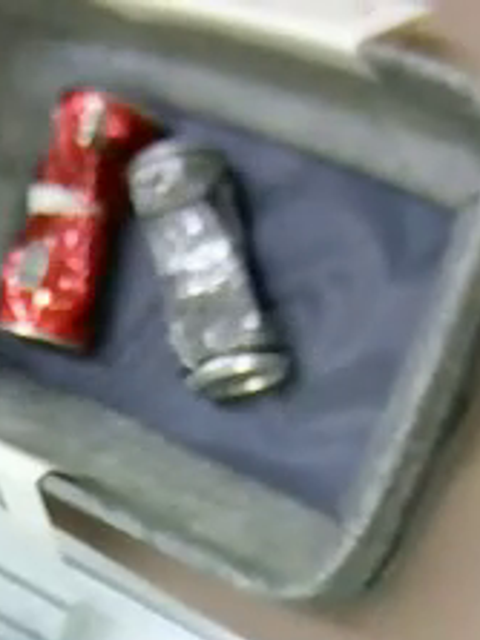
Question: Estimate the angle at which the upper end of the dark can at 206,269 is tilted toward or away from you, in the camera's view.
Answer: 15° away

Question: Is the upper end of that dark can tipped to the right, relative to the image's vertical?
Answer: no

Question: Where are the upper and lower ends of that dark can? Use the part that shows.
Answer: 165,141 and 243,399

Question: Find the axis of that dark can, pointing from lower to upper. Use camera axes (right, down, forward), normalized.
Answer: (-0.26, -0.94, 0.21)

